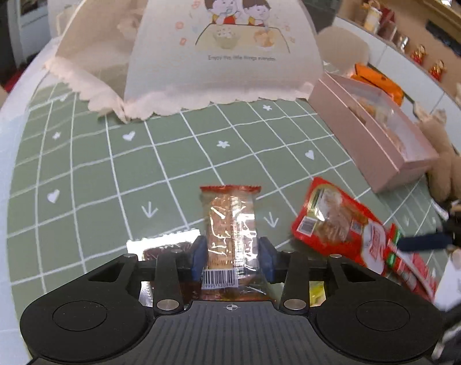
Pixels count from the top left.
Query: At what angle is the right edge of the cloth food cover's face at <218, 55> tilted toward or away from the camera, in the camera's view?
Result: 23 degrees away from the camera
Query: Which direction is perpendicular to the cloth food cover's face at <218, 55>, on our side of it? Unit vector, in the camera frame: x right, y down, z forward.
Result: (0.43, 0.32, -0.84)
